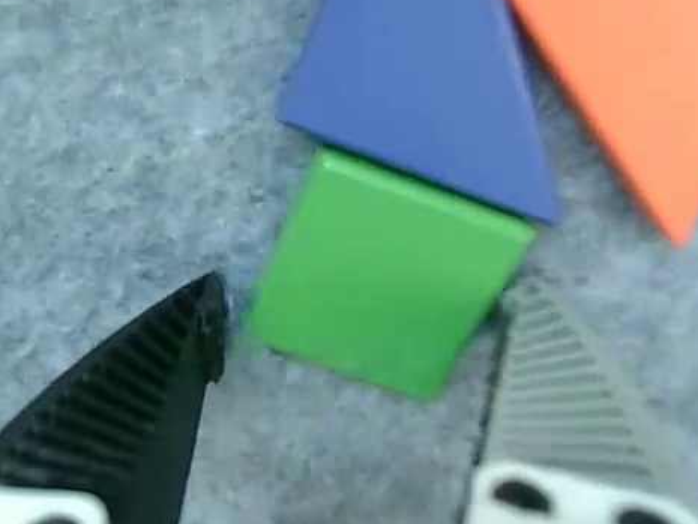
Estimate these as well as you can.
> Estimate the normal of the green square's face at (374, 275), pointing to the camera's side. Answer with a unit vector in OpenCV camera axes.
(0.02, 0.48, -0.88)
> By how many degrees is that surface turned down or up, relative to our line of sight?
down by 30°
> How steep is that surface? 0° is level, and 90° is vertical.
3°
